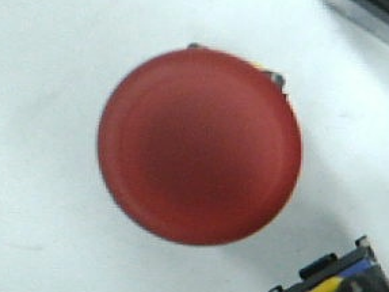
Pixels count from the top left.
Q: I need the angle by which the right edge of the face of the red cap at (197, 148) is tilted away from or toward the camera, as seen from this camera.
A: 4° toward the camera.
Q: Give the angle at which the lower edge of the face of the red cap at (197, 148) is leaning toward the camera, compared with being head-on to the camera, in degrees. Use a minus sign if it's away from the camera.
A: -4
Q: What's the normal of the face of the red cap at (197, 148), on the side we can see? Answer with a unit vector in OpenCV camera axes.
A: (-0.08, 0.07, -0.99)
